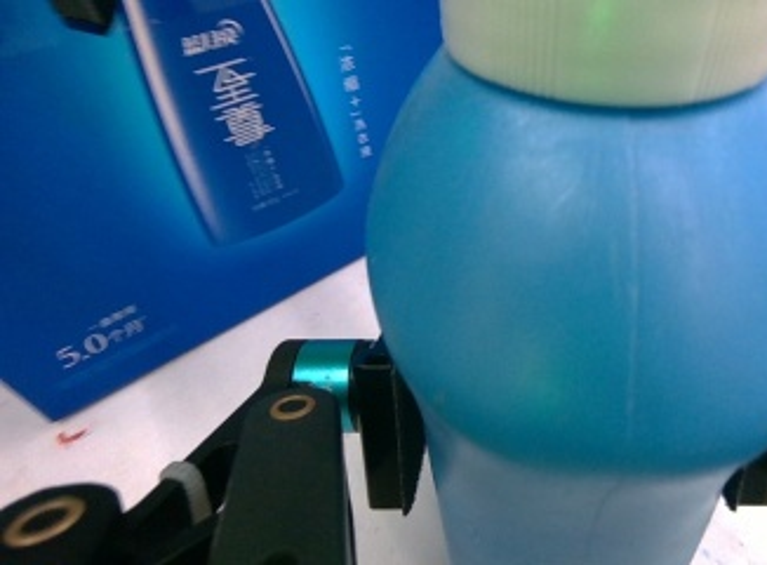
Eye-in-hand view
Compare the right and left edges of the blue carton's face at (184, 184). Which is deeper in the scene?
the right edge
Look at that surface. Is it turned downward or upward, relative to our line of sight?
downward
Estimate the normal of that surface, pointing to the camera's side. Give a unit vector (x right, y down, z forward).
[0.52, 0.51, -0.69]
